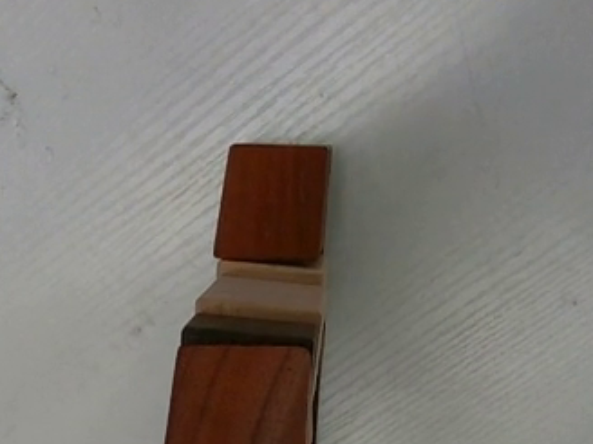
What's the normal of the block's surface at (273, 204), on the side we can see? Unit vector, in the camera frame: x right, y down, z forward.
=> [-0.01, -0.63, -0.78]
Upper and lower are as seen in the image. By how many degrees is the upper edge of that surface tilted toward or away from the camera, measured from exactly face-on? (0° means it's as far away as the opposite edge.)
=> Away by 40°
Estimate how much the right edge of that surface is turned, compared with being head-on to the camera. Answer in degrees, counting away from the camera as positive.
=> -3
